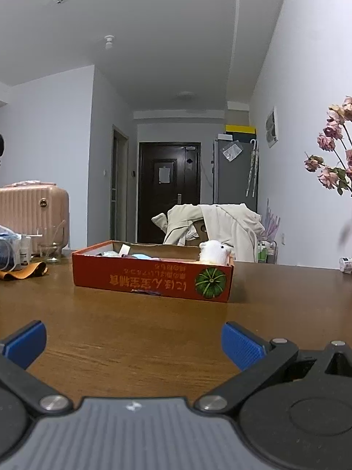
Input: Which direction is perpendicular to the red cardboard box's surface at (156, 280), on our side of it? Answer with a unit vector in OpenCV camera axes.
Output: x=-0.15, y=0.15, z=-0.98
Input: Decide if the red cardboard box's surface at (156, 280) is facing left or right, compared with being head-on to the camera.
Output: Left
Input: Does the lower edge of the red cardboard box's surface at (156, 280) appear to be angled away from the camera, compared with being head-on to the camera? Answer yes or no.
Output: Yes
